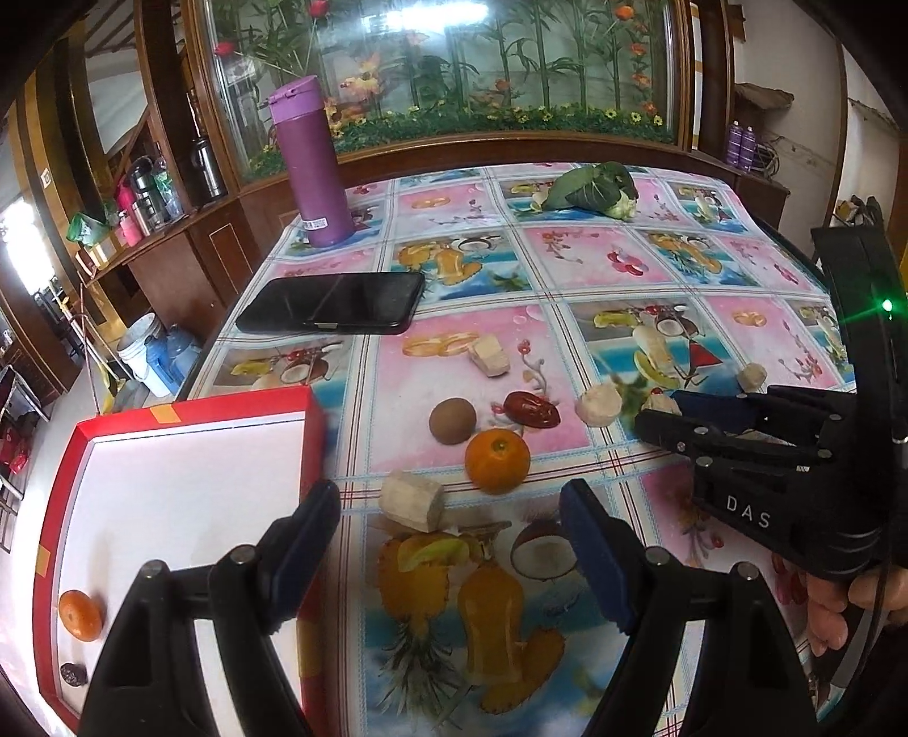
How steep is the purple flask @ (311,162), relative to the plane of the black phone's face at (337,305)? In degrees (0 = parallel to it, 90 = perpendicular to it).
87 deg
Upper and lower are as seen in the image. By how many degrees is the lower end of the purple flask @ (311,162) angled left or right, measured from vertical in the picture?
15 deg right
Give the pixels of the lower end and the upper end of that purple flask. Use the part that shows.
(335,244) and (292,81)
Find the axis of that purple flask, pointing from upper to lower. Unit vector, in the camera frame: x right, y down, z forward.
[0.09, 0.70, 0.71]
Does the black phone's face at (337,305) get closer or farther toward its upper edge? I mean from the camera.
farther
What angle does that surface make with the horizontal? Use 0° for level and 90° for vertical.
3 deg
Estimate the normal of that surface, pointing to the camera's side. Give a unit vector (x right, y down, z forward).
[-0.05, -0.67, -0.74]
